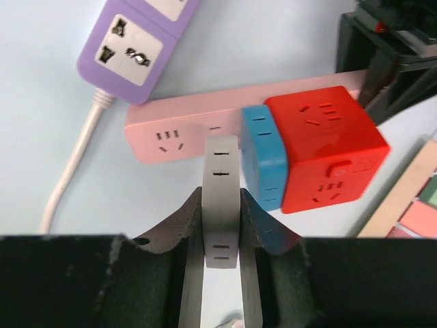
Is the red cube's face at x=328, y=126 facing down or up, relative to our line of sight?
up
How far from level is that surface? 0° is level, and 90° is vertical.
62°
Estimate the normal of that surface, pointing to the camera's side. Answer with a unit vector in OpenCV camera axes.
(-0.05, -0.56, -0.83)
